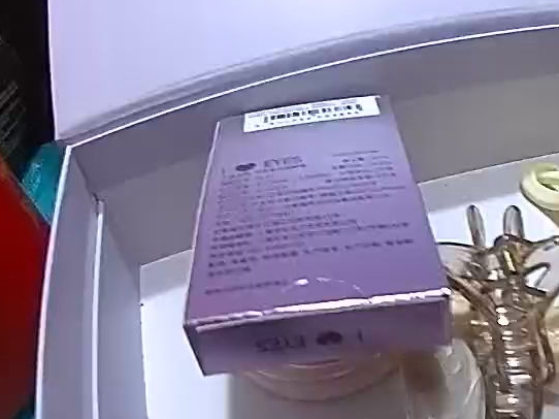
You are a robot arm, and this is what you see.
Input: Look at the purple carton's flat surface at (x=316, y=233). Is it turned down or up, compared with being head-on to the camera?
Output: up
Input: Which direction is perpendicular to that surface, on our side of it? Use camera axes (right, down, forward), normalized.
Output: (-0.13, -0.82, -0.56)
